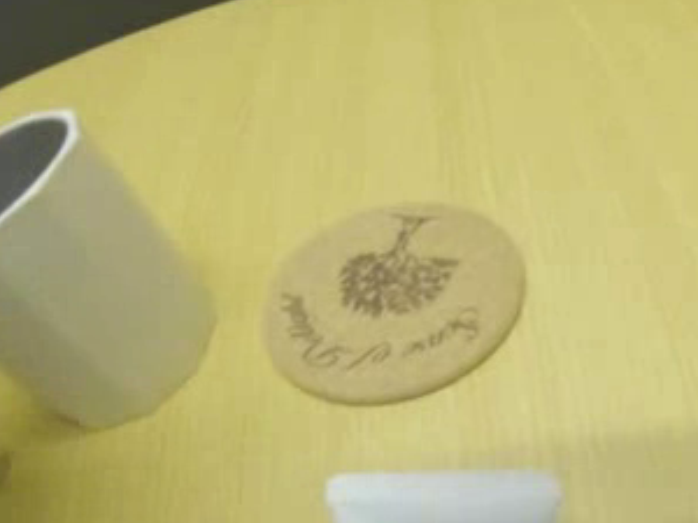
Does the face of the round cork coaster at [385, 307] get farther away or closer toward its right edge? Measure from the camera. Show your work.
Normal (right, down, forward): [-0.29, -0.67, -0.68]
Result: Closer
